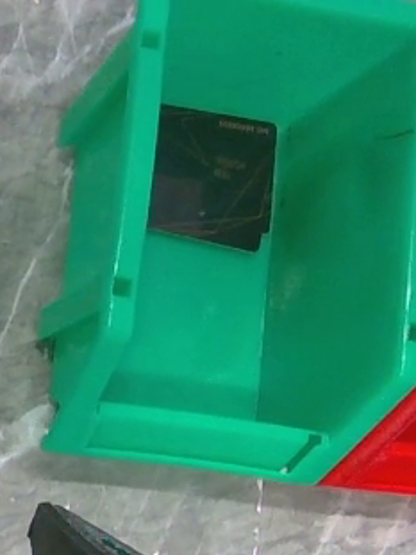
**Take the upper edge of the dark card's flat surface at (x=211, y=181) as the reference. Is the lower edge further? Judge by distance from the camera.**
No

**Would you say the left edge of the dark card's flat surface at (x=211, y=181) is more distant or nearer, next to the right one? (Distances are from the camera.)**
Nearer

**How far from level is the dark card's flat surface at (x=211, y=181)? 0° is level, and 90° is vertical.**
3°

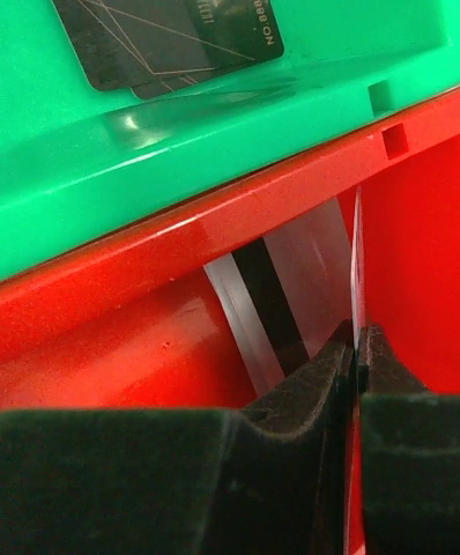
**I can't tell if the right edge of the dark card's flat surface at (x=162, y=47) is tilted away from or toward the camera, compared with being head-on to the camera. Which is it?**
Away

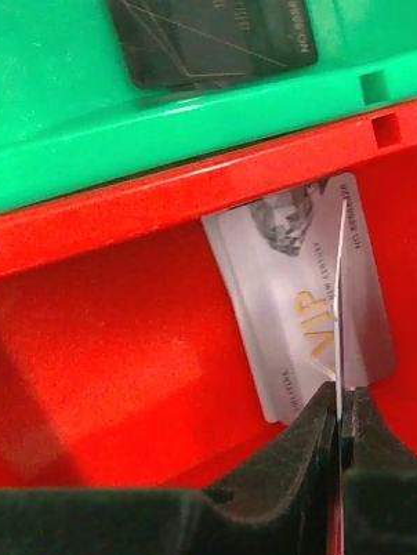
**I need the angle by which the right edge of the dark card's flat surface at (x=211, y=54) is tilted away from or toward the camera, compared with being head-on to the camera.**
13° away

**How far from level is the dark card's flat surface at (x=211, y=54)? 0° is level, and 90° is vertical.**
3°

